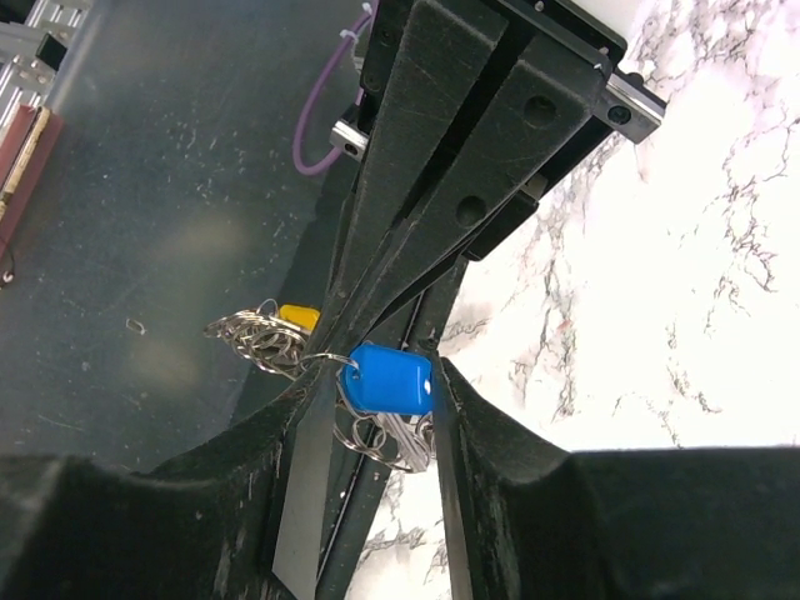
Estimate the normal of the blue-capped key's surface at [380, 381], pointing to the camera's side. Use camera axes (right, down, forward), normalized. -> x=0.53, y=0.05, z=-0.85
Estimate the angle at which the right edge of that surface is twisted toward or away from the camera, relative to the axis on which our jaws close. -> 32 degrees away
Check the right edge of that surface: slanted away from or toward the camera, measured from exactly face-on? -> Away
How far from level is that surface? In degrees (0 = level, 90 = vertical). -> 46 degrees
